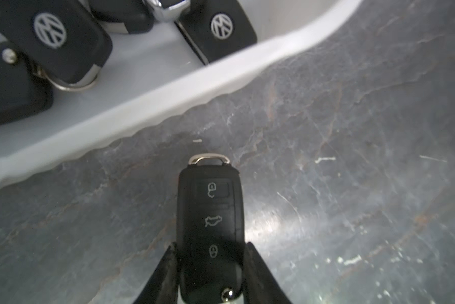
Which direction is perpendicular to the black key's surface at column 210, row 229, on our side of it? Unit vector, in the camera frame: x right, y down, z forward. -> (0.14, -0.20, -0.97)
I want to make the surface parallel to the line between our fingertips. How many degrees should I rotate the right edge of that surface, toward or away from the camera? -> turn it 3° toward the camera
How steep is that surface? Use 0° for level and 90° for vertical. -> 14°
